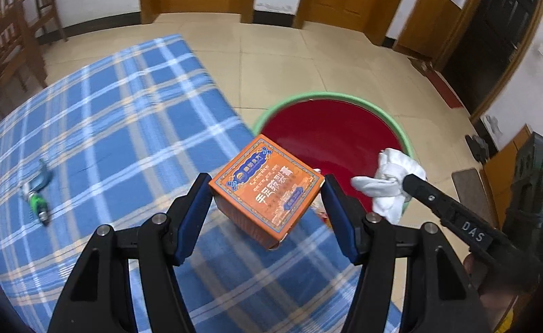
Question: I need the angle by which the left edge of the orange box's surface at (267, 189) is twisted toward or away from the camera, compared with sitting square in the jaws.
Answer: Toward by 2°

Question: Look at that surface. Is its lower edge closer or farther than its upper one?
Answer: Closer

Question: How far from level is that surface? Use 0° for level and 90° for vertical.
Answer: 5°

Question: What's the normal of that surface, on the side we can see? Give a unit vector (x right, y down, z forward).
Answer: (0.05, -0.45, -0.89)

